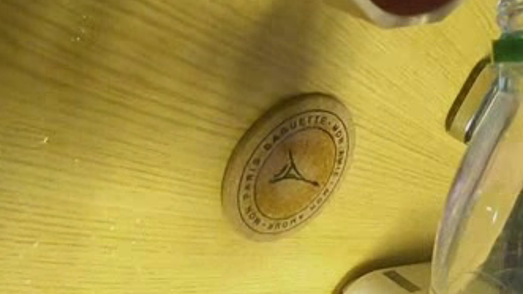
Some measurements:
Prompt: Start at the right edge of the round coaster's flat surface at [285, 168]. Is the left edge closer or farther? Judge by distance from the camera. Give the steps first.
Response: Normal (right, down, forward): [0.61, 0.29, -0.74]
Result: closer

